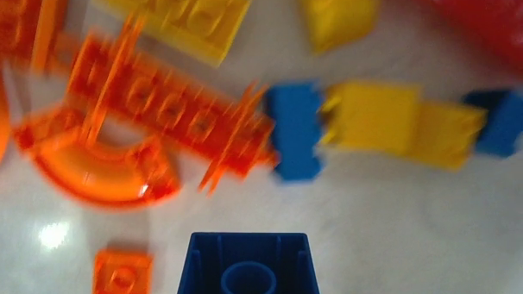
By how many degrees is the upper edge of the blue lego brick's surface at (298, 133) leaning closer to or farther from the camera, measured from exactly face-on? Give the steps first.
Normal (right, down, forward): (0.10, 0.09, -0.99)
Result: closer to the camera by 3°

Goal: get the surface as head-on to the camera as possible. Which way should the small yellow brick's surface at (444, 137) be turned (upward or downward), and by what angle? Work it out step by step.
Normal (right, down, forward): (0.06, 0.14, -0.99)
Result: turn it upward by 9°

